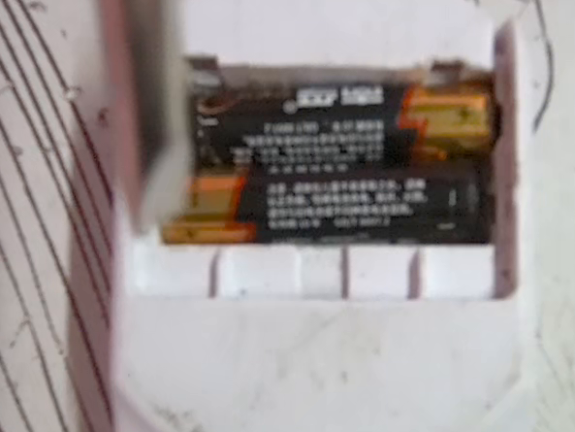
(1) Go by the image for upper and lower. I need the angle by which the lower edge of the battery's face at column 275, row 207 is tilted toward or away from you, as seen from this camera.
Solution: toward by 9 degrees
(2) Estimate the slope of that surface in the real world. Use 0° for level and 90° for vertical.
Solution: 3 degrees
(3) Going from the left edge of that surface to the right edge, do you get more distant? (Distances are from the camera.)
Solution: no
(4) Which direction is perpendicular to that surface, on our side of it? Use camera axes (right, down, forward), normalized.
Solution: x=-0.13, y=-0.14, z=-0.98
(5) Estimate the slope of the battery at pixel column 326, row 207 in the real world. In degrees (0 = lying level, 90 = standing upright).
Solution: 1 degree
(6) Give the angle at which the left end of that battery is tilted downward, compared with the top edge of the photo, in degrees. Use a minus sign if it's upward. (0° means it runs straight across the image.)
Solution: 1
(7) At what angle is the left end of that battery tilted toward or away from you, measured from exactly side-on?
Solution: away by 2 degrees
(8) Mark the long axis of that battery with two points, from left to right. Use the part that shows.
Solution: column 162, row 211 and column 490, row 204
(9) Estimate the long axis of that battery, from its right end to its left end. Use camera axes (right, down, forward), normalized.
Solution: x=-1.00, y=0.02, z=0.09
